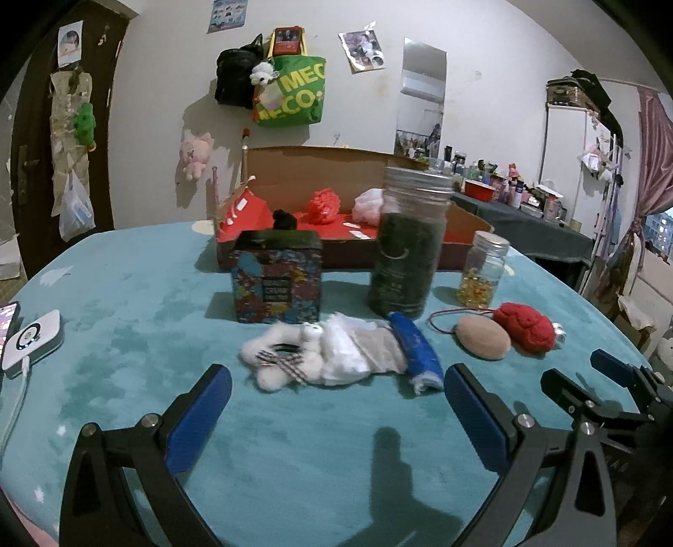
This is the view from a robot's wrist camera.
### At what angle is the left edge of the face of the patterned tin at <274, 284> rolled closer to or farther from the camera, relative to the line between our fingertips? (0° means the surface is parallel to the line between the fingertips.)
closer to the camera by 8°

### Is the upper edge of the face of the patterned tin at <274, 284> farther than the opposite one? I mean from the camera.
no

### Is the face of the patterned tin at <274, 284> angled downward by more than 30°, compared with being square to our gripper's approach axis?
no

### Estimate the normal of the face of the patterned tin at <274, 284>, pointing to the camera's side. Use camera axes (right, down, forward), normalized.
x=0.14, y=0.47, z=-0.87

